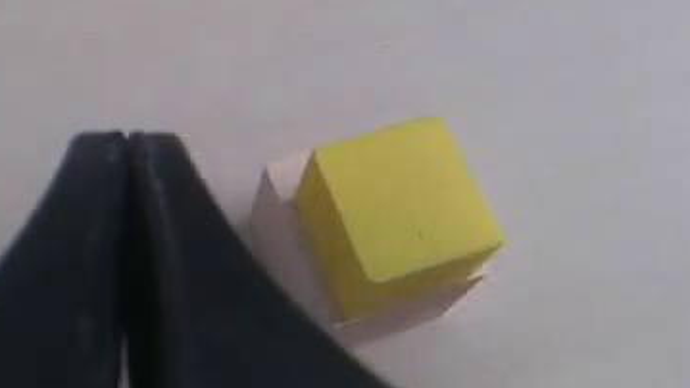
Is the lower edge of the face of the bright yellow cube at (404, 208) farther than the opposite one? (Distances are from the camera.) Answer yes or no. No
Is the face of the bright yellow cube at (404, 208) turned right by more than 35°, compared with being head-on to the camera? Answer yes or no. No
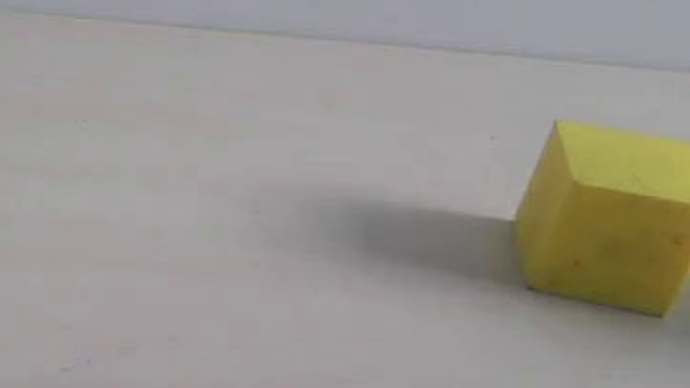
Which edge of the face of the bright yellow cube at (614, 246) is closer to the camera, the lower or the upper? Upper
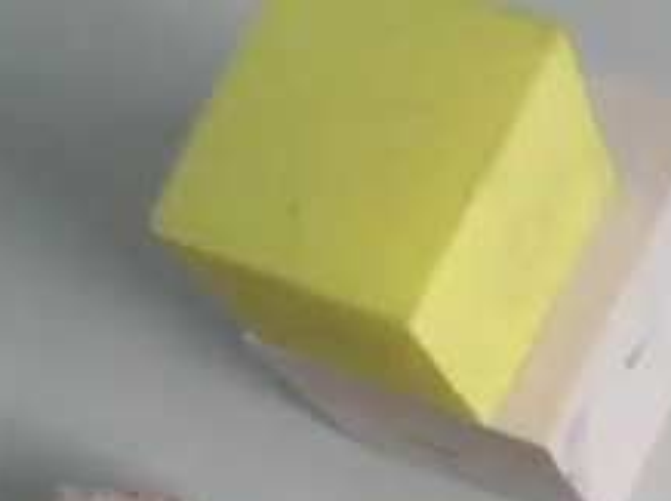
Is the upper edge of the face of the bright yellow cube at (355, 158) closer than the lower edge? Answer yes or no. No
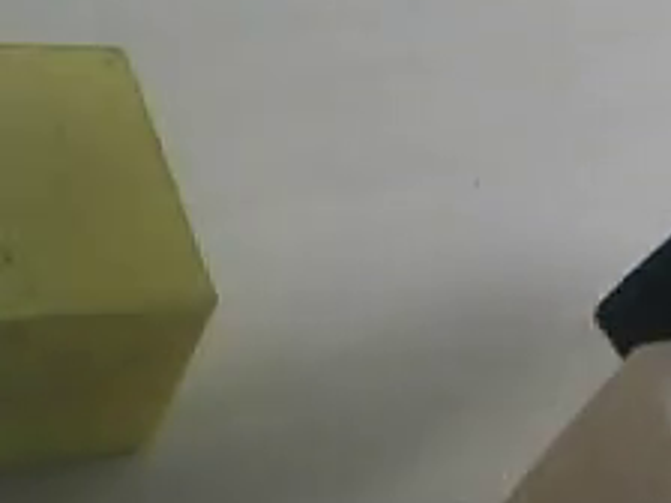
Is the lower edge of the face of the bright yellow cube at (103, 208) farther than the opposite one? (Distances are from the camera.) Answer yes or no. No
